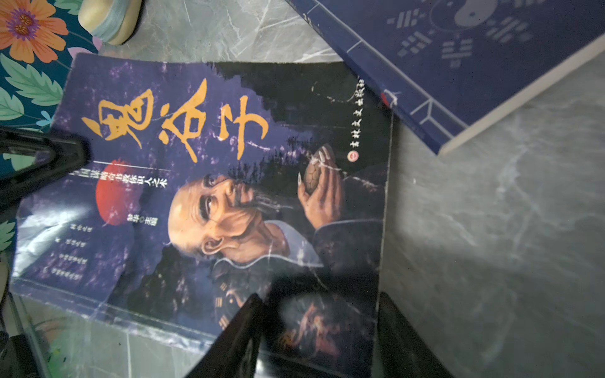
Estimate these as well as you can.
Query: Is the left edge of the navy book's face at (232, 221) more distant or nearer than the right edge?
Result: more distant
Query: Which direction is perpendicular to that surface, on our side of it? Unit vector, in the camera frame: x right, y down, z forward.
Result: x=-0.27, y=-0.19, z=-0.94
